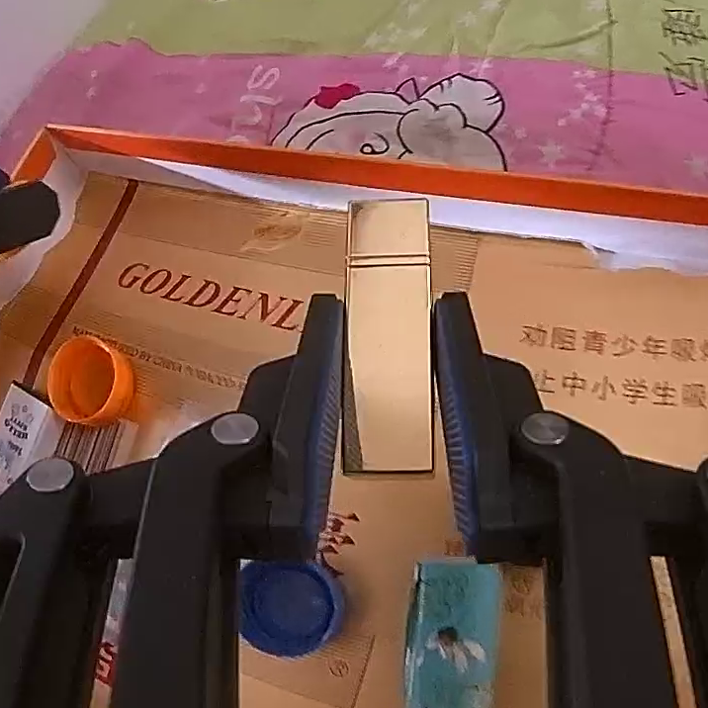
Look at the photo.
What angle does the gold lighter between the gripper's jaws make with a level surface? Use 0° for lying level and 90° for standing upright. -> 8°
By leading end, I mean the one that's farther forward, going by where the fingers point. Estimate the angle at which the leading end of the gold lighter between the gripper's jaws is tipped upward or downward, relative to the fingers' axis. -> up by 44°
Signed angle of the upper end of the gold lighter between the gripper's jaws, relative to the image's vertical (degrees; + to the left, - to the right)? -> -1
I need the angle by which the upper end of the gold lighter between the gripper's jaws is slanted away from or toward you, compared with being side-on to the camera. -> away by 15°
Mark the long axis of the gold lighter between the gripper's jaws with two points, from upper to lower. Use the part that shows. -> column 393, row 198 and column 387, row 474
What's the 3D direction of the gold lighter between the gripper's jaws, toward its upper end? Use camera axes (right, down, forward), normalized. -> [0.04, -0.98, 0.21]
